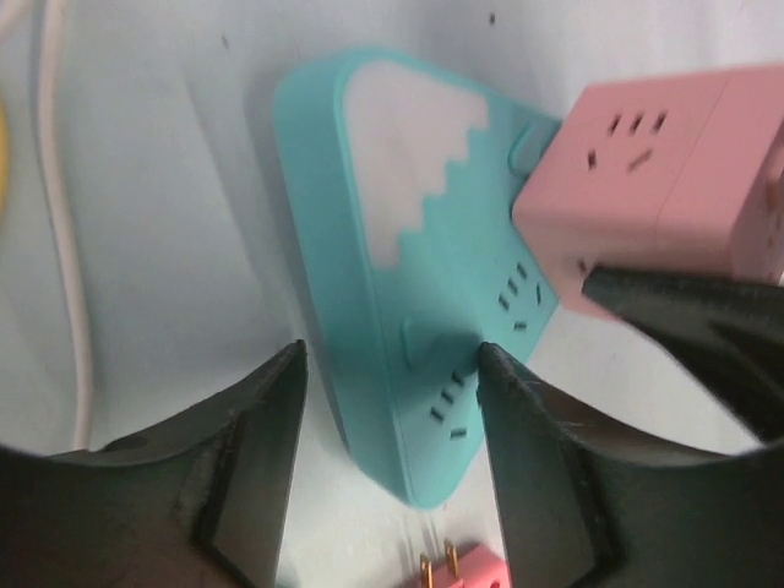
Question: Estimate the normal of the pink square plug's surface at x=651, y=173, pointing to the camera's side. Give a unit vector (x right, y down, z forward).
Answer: x=-0.56, y=-0.55, z=-0.63

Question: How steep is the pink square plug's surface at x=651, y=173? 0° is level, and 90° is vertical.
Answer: 78°

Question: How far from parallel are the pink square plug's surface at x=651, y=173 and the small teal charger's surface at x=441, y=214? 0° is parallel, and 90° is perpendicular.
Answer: 85°

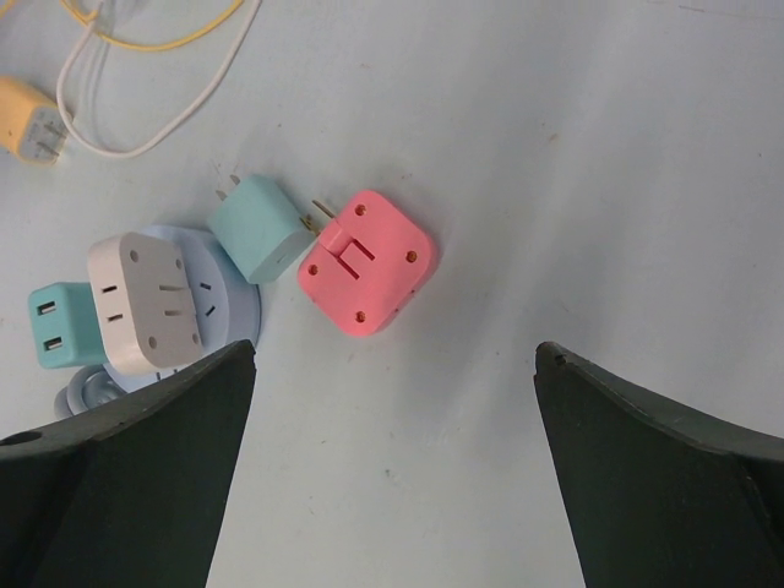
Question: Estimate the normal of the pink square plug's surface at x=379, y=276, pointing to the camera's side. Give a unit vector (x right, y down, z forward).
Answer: x=-0.35, y=0.00, z=-0.94

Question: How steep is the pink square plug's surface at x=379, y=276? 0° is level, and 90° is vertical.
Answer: 1°

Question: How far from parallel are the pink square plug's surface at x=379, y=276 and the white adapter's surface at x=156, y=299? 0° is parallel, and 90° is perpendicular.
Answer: 79°

